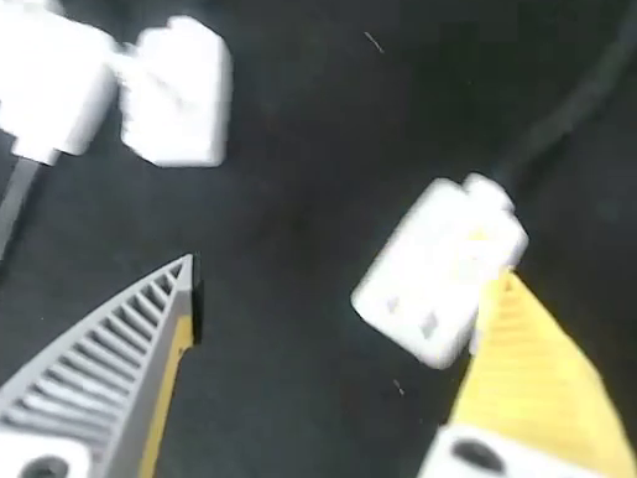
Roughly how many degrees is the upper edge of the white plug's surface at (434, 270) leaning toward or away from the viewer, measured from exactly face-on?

5° away from the viewer

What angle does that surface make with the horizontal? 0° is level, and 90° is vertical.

3°

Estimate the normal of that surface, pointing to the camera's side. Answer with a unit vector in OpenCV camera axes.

[-0.11, -0.14, -0.98]

